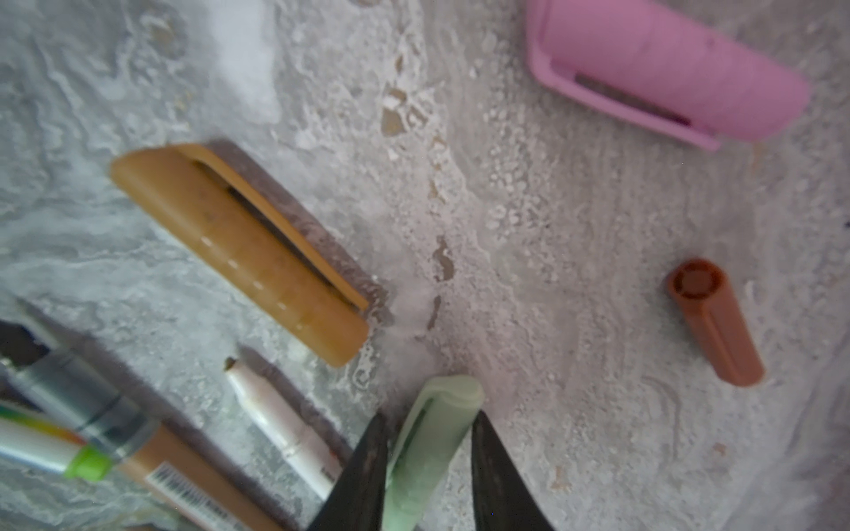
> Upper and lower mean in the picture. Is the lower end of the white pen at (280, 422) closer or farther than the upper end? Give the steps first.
Ends: lower (335, 486); upper (226, 359)
Axis, upper to lower (right, down, forward): (0.48, 0.82, 0.31)
Result: farther
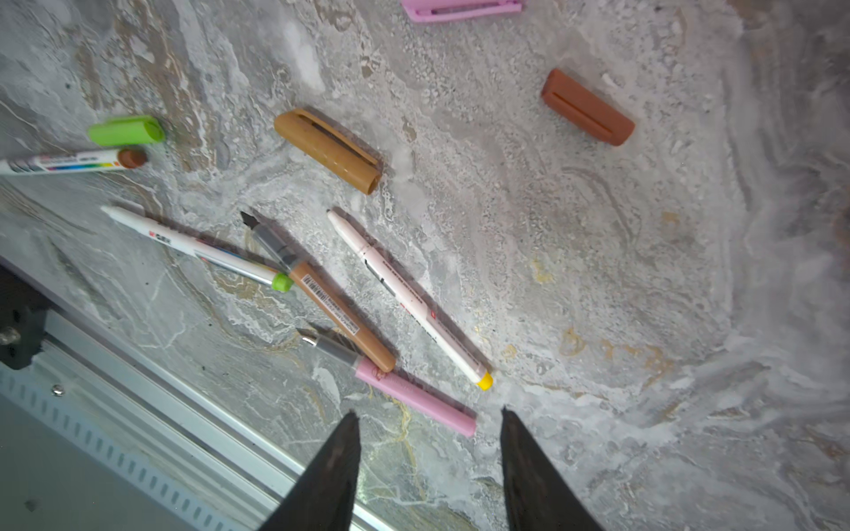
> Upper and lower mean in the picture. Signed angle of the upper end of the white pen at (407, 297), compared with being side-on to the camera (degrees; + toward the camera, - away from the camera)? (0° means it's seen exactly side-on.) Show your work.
Ends: upper (328, 210); lower (489, 387)
Axis, lower to upper (right, down, forward): (-0.69, -0.72, -0.06)
Result: 6
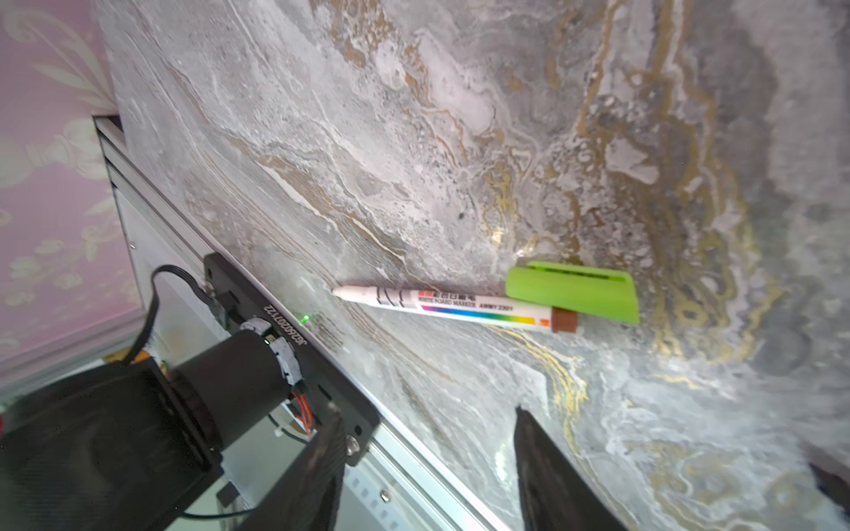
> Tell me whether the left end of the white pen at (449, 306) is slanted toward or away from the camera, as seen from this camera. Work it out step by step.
Ends: left (332, 290); right (576, 323)
Axis, right to left (right, down, forward): (-0.82, -0.04, 0.57)
Result: away
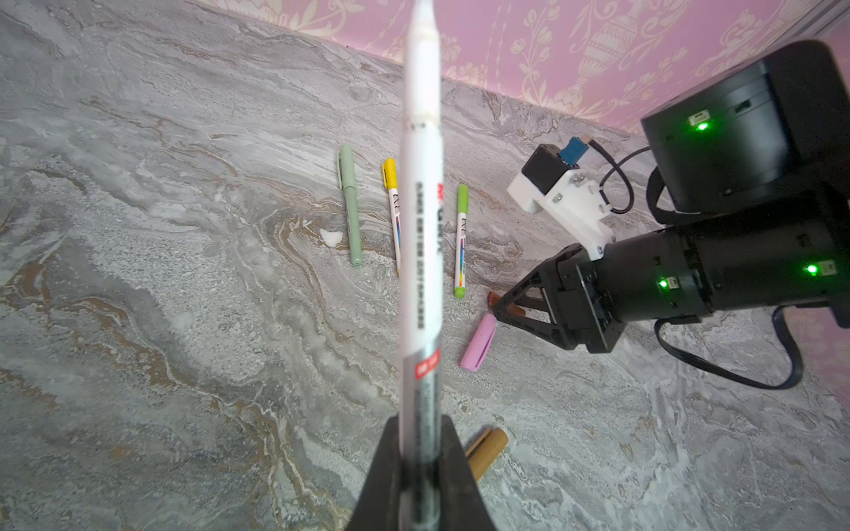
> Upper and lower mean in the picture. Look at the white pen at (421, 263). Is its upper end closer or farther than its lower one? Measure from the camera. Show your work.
Ends: upper (422, 0); lower (421, 530)
Axis, lower to upper (right, down, forward): (0.00, -0.99, -0.11)
Result: closer
